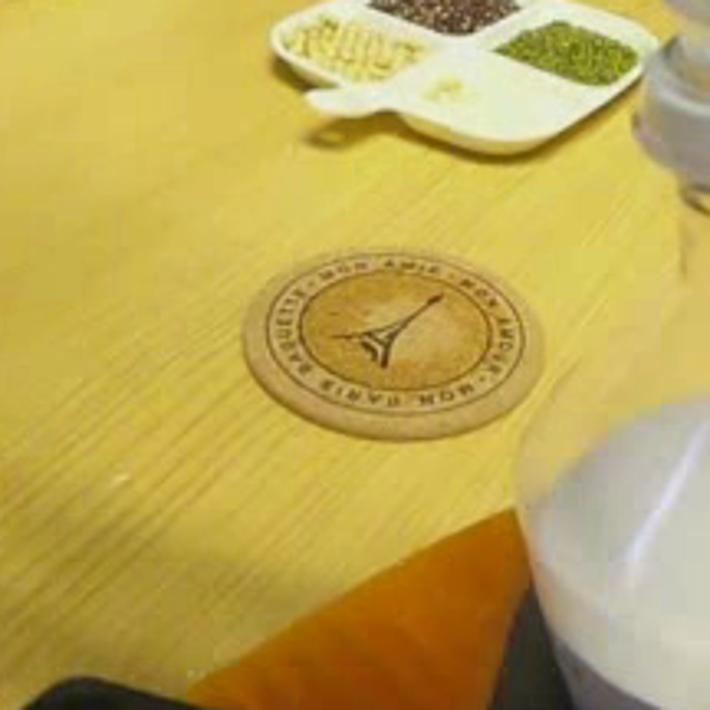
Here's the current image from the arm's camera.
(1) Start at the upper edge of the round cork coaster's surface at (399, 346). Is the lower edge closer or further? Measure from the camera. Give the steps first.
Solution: Normal (right, down, forward): x=-0.09, y=-0.72, z=-0.69
Result: Closer.
